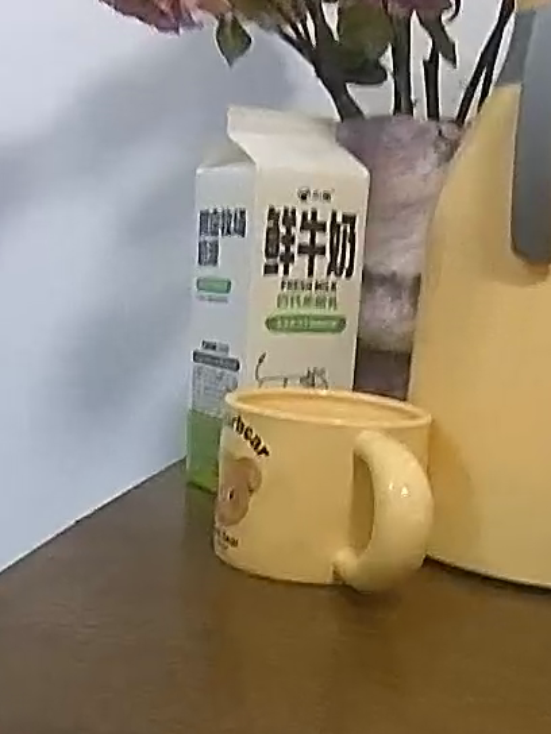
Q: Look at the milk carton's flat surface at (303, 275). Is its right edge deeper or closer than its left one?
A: deeper
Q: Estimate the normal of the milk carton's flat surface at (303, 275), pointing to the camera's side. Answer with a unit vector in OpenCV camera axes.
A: (0.48, 0.11, -0.87)
